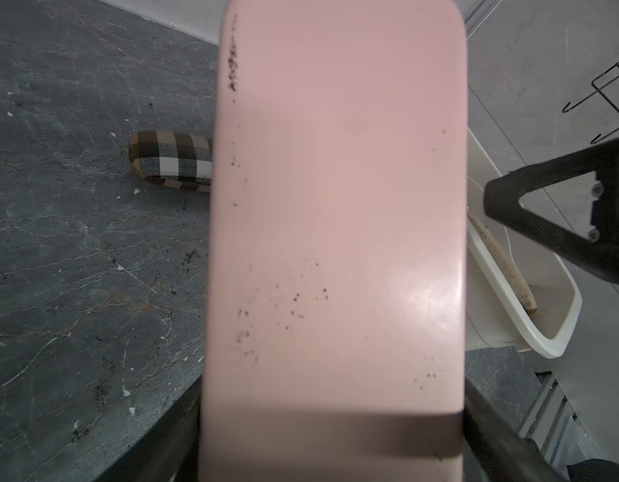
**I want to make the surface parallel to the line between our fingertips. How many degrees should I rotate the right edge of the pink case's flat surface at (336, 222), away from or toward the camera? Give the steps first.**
Normal (right, down, forward): (-0.03, 0.03, -1.00)
Line between the fingertips: (1.00, 0.00, -0.07)
Result: turn it 3° toward the camera

